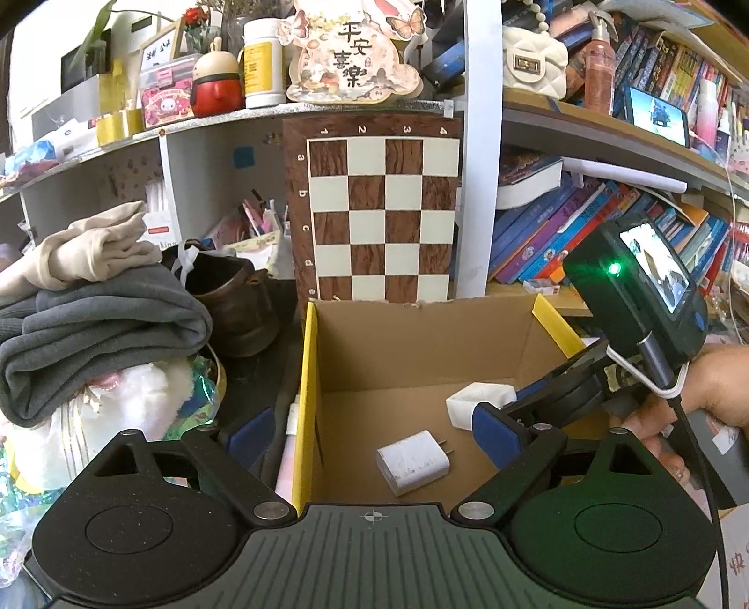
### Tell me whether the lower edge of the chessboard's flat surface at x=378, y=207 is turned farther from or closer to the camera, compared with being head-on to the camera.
farther

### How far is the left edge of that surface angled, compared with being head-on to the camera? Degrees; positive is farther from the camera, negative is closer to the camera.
-2

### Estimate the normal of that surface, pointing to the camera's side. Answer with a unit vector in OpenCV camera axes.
(0.03, 0.50, -0.87)

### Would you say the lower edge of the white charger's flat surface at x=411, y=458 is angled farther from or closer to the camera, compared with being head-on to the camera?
closer

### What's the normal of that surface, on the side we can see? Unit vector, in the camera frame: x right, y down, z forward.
(0.00, -0.85, -0.53)

